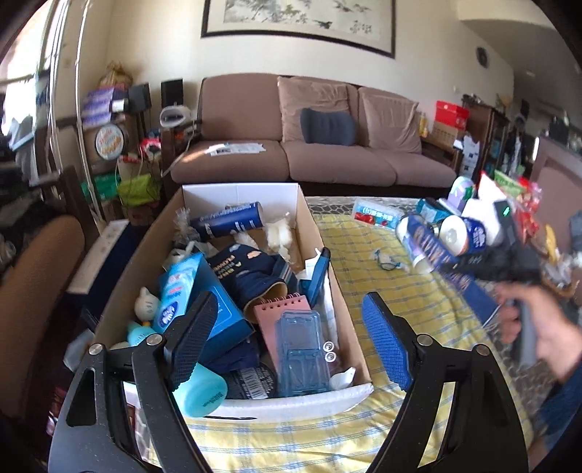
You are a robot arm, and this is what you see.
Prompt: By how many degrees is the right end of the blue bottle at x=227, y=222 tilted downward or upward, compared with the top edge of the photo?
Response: Up by 16°.

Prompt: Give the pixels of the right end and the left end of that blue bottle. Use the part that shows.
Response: x=262, y=213 and x=192, y=233

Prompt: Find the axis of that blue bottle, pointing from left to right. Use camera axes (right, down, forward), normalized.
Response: [0.97, -0.24, -0.07]

